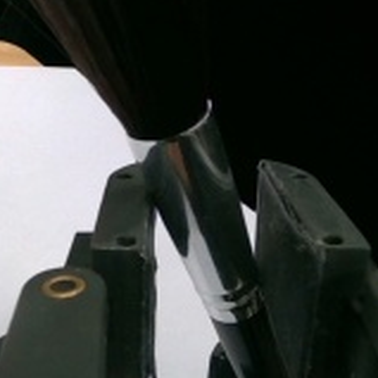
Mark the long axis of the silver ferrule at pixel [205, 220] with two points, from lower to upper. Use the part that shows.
[243, 319] and [168, 125]
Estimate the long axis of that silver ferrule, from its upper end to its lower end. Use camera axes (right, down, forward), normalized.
x=0.27, y=0.68, z=0.68
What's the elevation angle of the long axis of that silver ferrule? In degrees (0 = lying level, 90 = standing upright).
45°
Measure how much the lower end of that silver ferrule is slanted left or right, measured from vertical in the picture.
right by 21°
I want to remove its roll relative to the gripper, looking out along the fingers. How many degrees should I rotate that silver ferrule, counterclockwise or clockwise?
turn it clockwise by 20°
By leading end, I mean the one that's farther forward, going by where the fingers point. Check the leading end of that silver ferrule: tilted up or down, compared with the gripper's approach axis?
down
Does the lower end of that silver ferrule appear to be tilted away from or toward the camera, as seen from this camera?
away from the camera
